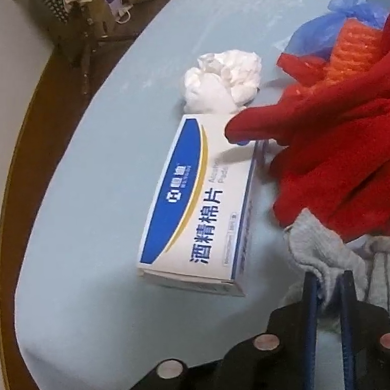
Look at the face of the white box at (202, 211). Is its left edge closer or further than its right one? further
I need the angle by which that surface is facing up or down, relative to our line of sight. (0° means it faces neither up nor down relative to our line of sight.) up by 28 degrees
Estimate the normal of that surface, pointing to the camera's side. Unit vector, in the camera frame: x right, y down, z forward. x=-0.30, y=-0.50, z=-0.81
